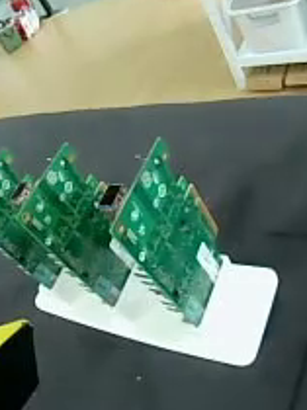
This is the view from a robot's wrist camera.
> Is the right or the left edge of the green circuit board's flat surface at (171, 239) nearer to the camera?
Left
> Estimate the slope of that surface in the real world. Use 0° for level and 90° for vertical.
89°
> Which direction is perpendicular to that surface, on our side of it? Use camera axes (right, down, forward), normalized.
[0.81, 0.08, -0.58]
